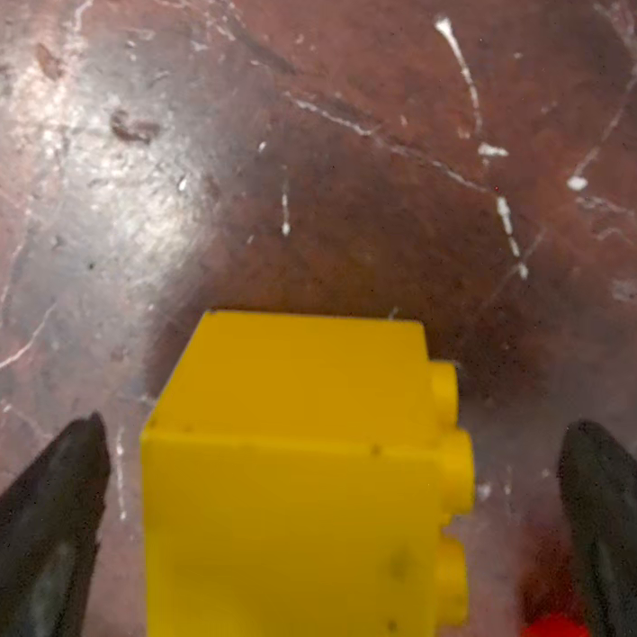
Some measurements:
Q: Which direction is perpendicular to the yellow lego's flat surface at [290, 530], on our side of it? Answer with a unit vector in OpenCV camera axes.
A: (-0.07, 0.41, -0.91)
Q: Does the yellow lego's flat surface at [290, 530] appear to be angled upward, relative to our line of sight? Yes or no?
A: no
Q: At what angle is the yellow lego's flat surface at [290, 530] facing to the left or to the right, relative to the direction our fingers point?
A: left by 5 deg
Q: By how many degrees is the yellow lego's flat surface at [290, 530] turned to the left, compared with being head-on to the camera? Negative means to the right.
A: 8
